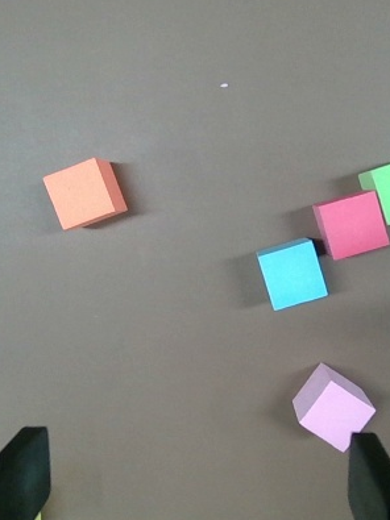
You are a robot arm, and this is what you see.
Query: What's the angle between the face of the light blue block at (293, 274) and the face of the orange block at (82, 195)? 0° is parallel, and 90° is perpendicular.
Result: 1 deg.
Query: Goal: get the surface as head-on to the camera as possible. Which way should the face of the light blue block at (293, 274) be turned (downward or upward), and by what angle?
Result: Turn it up by 9 deg.
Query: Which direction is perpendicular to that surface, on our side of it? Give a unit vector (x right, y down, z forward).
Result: [-0.09, 0.13, -0.99]
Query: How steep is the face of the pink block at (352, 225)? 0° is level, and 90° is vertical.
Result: 0 deg.
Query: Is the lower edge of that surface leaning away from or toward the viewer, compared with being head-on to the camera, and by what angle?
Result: Away by 3 deg.
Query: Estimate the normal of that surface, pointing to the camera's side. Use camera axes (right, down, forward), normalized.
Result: [-0.10, 0.12, -0.99]
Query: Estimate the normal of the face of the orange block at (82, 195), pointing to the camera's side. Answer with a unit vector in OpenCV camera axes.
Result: [-0.09, 0.11, -0.99]
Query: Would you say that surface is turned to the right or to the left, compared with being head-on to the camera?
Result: Left.
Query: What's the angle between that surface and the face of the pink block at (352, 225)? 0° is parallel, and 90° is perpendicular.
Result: 0 deg.
